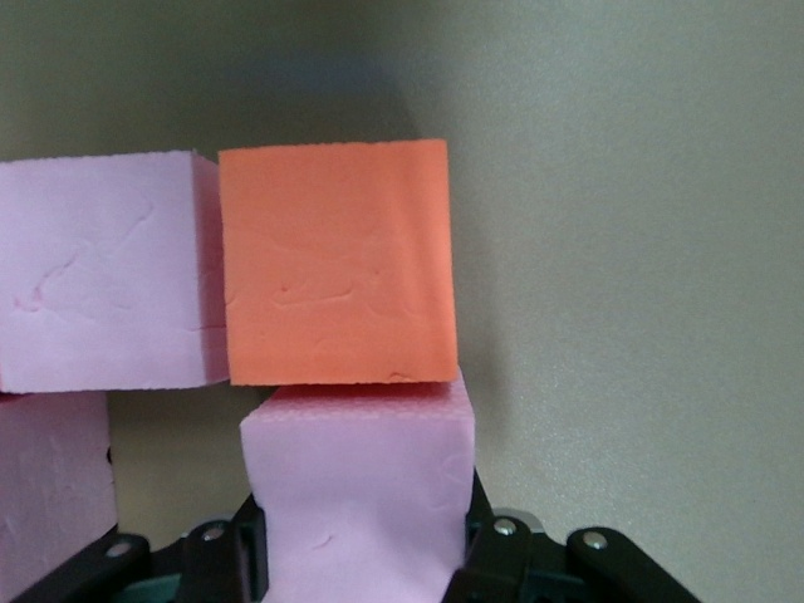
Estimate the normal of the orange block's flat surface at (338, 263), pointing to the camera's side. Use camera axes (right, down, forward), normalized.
x=-0.08, y=0.02, z=-1.00

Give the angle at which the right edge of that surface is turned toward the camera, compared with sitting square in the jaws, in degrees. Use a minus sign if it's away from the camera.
5

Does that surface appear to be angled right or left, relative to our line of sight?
left

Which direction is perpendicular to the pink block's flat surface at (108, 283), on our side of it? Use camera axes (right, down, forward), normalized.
x=-0.07, y=0.02, z=-1.00

